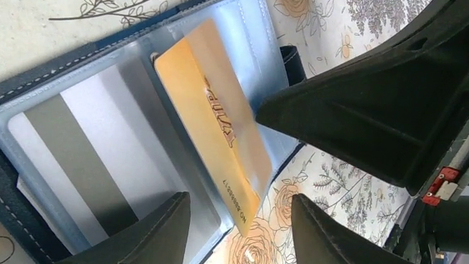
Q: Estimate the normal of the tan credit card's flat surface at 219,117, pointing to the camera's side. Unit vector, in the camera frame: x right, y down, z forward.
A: [0.85, -0.17, -0.49]
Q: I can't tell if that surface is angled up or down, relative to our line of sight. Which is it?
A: Up
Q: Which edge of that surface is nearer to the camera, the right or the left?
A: Left
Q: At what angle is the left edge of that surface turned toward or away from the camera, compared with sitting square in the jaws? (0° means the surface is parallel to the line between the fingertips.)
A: 60° toward
